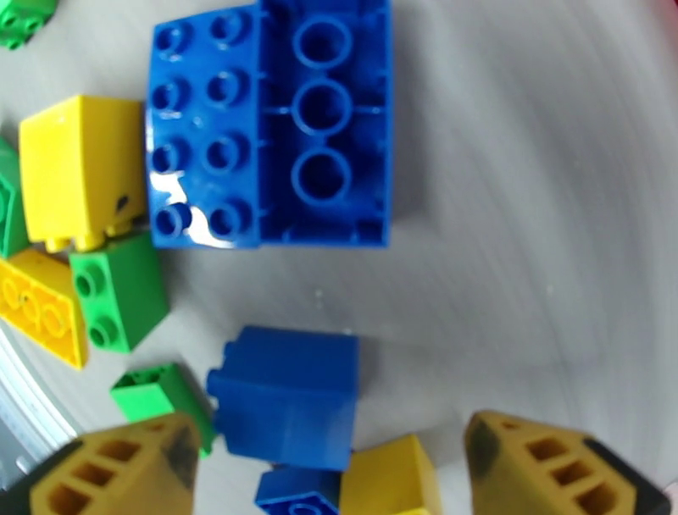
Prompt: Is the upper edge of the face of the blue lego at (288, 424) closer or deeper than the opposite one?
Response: Closer

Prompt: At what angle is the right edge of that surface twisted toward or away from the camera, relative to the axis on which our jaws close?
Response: 3 degrees toward

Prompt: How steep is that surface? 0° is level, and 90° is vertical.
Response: 3 degrees

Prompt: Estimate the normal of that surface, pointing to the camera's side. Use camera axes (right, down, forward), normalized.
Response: x=-0.04, y=0.25, z=-0.97

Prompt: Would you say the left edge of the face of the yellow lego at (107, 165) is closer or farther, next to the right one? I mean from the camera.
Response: Closer

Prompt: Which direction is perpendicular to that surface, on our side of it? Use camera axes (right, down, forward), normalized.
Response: x=1.00, y=-0.01, z=-0.07

